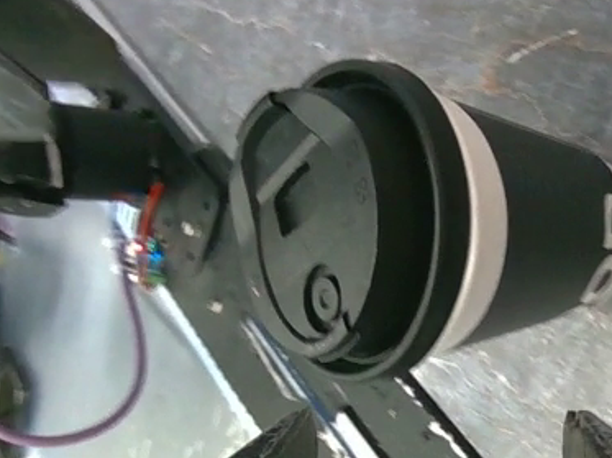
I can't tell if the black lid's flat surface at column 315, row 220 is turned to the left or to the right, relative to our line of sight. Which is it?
Left
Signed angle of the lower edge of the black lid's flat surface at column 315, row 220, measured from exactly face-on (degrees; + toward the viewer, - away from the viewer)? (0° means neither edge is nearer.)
-2
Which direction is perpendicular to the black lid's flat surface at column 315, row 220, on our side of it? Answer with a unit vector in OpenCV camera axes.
x=-0.83, y=0.03, z=-0.56
